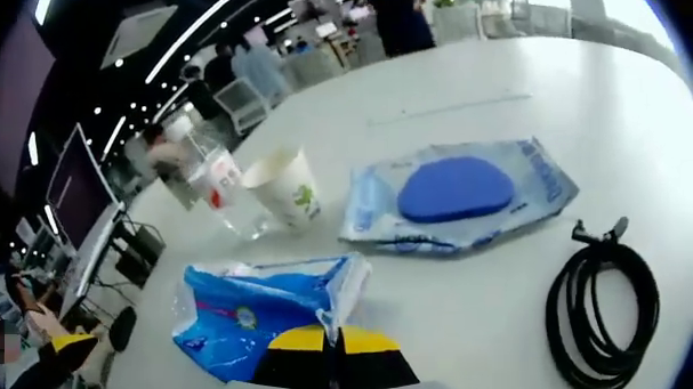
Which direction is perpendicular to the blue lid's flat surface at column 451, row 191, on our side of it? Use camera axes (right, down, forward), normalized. x=-0.38, y=-0.67, z=-0.63
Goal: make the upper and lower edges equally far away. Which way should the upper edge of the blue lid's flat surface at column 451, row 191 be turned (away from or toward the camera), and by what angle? Turn it 44 degrees toward the camera
